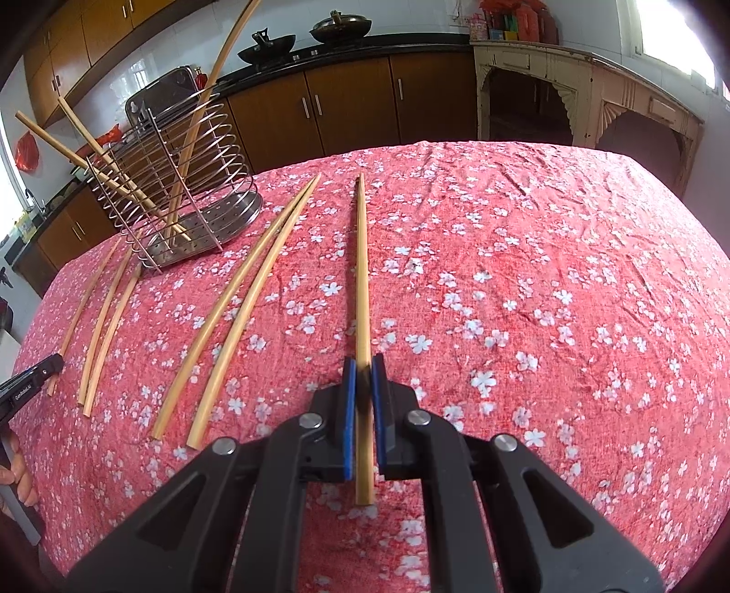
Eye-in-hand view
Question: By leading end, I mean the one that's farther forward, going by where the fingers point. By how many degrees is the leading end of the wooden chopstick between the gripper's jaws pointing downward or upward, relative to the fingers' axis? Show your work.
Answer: Ends: upper 361,173; lower 364,505
Axis, lower to upper (right, down, forward): [-0.01, -0.76, 0.65]
Fingers: [-0.01, -0.25, 0.97]
Result: 35 deg up

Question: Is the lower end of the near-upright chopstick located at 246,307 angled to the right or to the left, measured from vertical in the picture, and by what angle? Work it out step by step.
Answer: Ends: lower 193,447; upper 320,173
Result: 25 deg left

